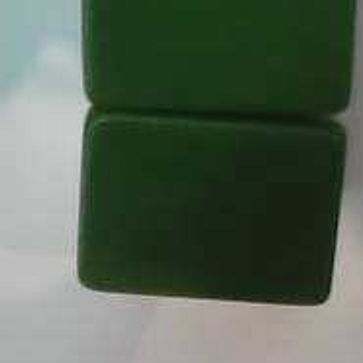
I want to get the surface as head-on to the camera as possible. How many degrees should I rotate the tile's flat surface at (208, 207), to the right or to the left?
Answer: Turn it right by 5 deg.
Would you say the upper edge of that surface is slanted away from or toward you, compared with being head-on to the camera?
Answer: Toward.
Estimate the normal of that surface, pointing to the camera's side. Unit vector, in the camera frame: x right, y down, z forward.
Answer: (-0.10, 0.40, -0.91)
